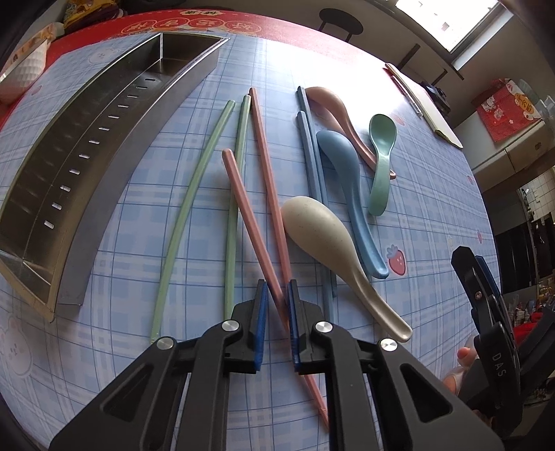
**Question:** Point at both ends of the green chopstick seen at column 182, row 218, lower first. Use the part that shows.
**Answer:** column 153, row 343 and column 232, row 100

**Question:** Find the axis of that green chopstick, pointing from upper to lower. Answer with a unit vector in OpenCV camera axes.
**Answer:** [-0.15, 0.91, -0.38]

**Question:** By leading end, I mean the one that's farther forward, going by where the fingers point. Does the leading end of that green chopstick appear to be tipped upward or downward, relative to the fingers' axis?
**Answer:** Up.

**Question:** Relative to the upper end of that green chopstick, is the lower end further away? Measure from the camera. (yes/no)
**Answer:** No.

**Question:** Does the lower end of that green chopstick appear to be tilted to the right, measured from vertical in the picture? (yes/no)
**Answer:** No.

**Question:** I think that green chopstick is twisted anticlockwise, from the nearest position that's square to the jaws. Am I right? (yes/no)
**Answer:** No.

